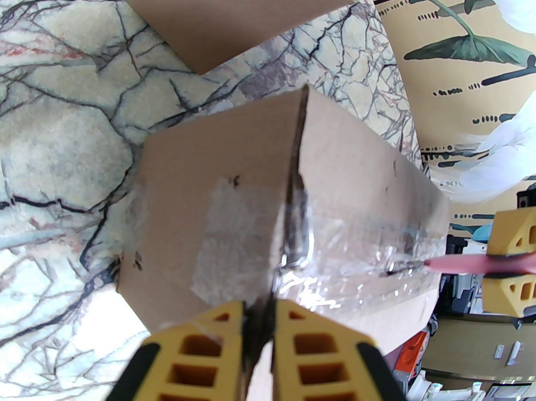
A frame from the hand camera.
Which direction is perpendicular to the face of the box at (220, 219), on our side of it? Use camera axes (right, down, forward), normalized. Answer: x=-0.72, y=-0.17, z=-0.67
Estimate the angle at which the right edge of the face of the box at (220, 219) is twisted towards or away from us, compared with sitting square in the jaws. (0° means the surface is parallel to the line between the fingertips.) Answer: 51 deg towards
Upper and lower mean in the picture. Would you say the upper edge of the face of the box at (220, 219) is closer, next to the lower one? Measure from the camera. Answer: no
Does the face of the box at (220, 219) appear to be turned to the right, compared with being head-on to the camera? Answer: no
